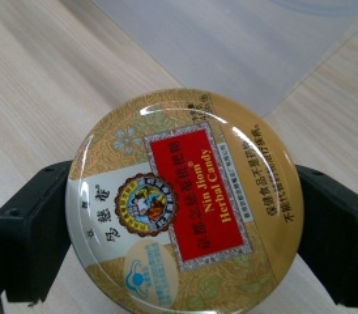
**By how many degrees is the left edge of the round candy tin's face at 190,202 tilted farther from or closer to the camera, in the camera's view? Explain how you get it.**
Normal (right, down, forward): x=0.10, y=-0.28, z=-0.96
Result: 8 deg closer to the camera.

